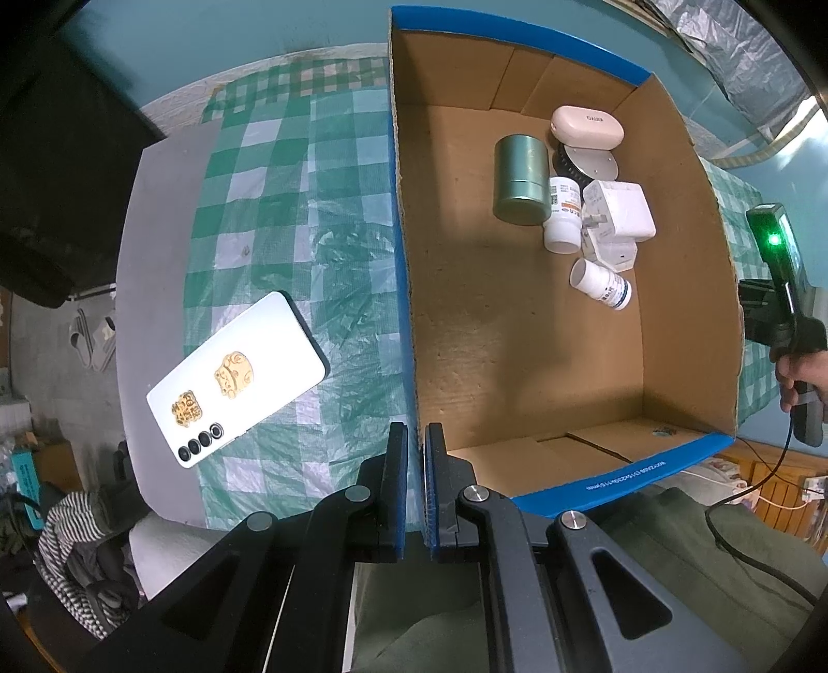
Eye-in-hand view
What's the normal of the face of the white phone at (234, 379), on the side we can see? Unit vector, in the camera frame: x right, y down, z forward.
x=0.10, y=-0.06, z=-0.99

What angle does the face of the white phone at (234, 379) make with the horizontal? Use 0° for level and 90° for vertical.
2°

